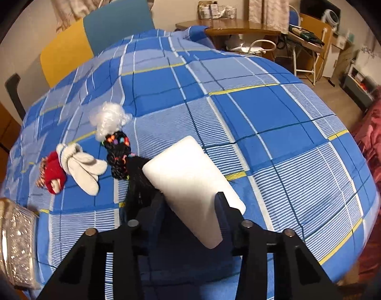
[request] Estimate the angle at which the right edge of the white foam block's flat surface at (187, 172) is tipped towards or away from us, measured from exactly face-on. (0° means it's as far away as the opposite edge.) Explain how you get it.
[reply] Normal (right, down, forward): [0.04, -0.42, -0.91]
Result: 1 deg away
